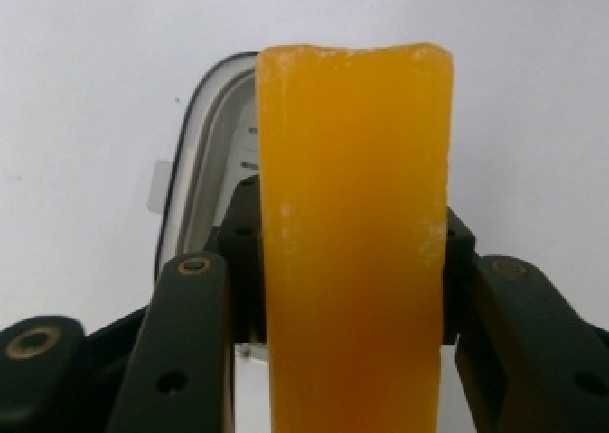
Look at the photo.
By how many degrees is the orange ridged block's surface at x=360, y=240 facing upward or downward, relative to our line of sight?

down by 13°

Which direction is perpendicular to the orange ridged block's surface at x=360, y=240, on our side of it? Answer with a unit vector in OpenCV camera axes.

(0.04, 0.16, -0.99)

